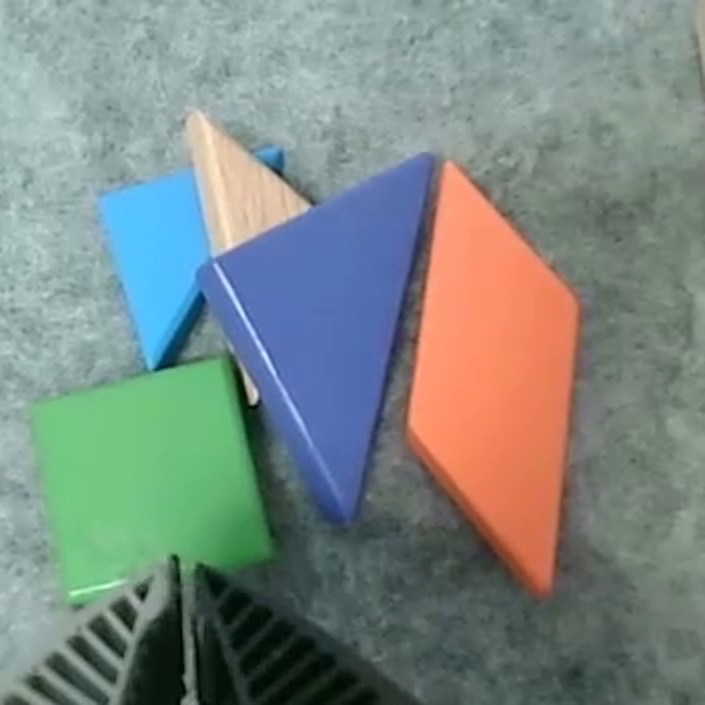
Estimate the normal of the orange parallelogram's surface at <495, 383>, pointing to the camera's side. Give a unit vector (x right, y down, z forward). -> [0.00, -0.34, -0.94]
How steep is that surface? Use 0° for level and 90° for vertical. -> 2°.
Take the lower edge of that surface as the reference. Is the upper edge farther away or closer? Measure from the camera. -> Farther away.
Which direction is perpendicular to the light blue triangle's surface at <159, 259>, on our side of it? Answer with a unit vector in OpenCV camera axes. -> [-0.02, -0.30, -0.95]
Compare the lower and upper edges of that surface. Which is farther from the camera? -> The upper edge.
